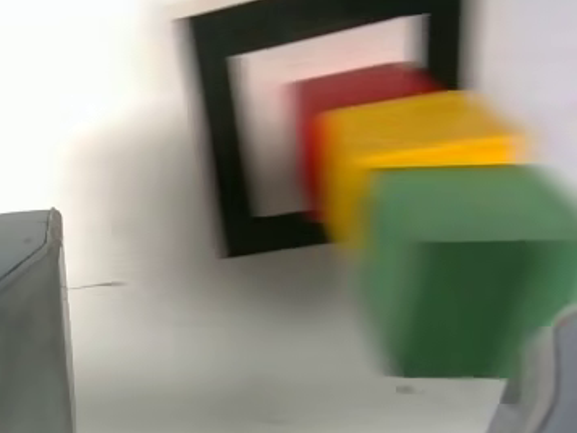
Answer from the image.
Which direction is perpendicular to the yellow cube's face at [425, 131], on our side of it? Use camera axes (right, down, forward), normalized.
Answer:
(-0.07, -0.88, -0.47)
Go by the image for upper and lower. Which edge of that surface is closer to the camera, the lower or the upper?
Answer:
The lower edge.
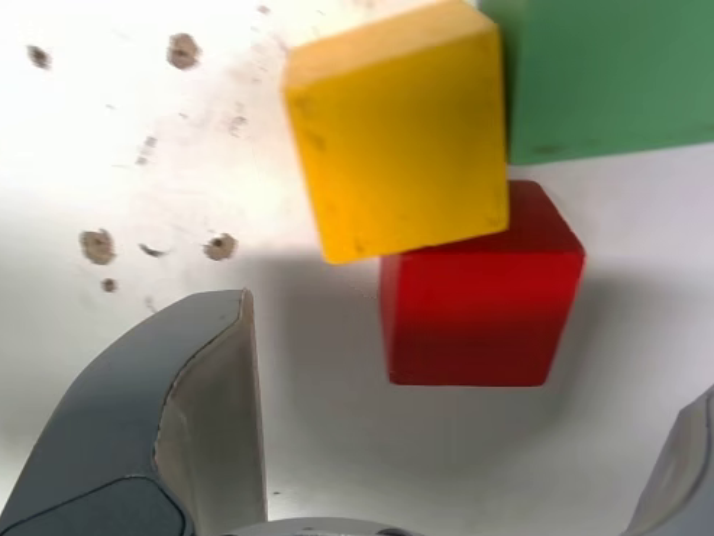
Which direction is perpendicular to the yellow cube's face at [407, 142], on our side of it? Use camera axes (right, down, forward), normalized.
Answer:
(0.05, 0.46, -0.89)
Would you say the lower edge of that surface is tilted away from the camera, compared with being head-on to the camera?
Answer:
Yes.
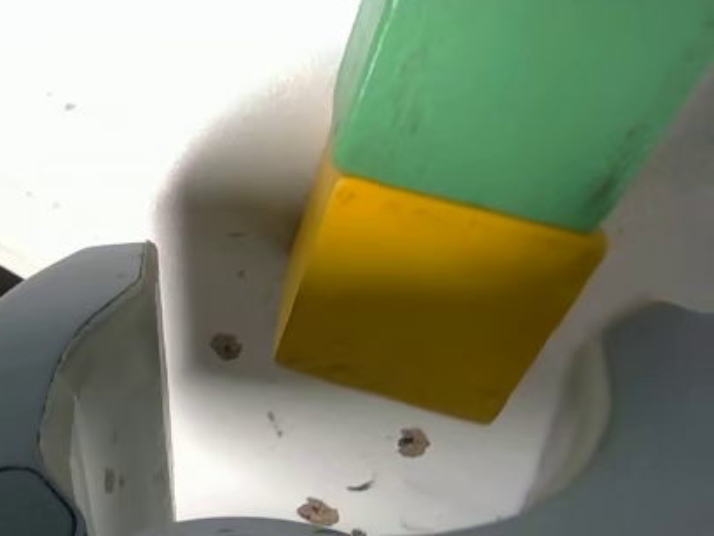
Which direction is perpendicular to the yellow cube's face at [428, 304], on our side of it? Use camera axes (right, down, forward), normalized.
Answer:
(0.00, 0.51, -0.86)
